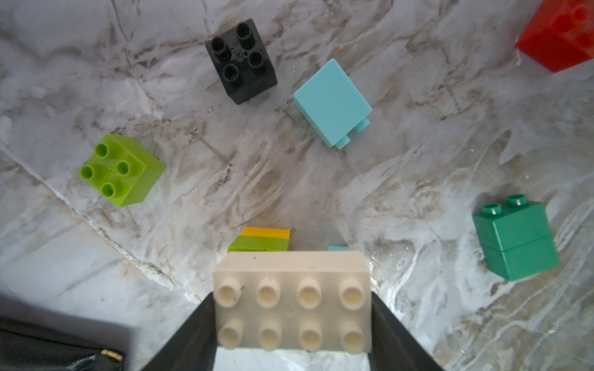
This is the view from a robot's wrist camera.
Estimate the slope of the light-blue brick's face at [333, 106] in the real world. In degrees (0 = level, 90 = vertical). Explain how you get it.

Normal (right, down, forward): (-0.02, 0.07, -1.00)
Up: (-0.01, 0.07, -1.00)
Result: 0 degrees

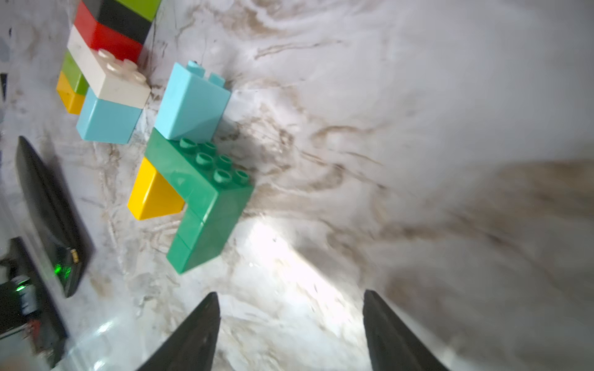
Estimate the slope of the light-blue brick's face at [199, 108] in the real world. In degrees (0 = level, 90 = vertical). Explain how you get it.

Normal (right, down, forward): (0.73, 0.57, -0.37)
Up: (-0.42, 0.05, -0.91)
Result: 86 degrees

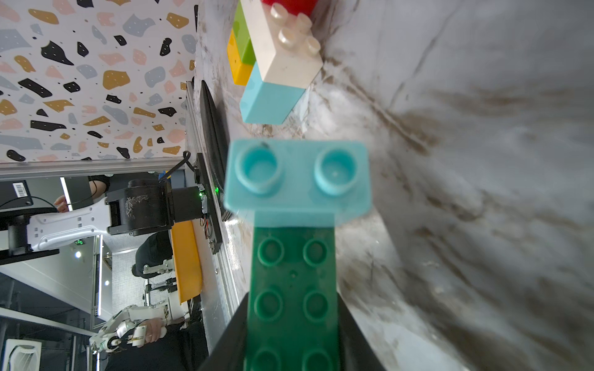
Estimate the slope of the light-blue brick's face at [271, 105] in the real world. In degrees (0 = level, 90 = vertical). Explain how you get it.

Normal (right, down, forward): (0.27, 0.93, -0.24)
Up: (-0.83, 0.10, -0.56)
Result: 90 degrees

